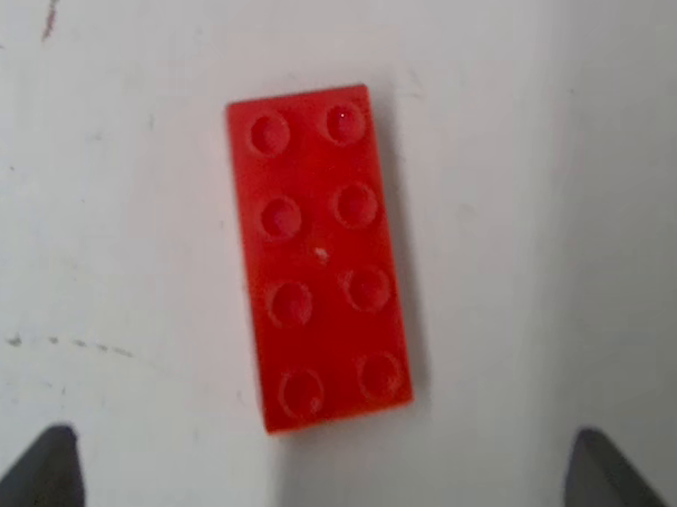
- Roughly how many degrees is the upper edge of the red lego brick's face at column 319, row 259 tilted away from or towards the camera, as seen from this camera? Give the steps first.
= Normal (right, down, forward): x=0.18, y=0.08, z=-0.98
Result: 5 deg towards.
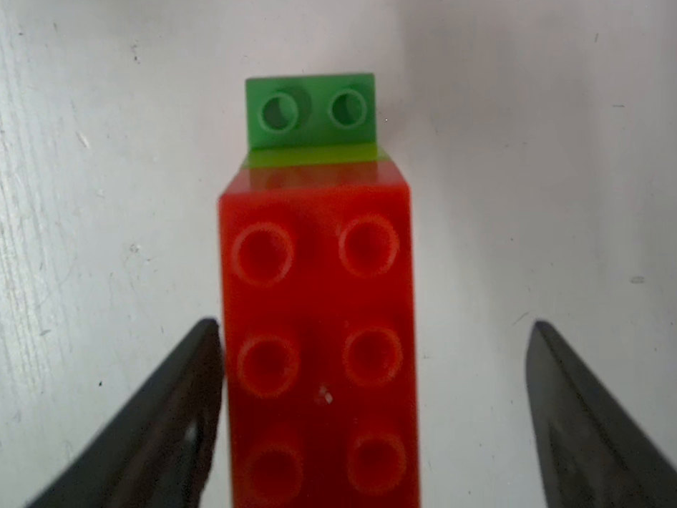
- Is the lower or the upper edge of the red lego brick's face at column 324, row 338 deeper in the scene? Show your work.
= Normal (right, down, forward): x=0.04, y=0.33, z=-0.94
Result: Lower.
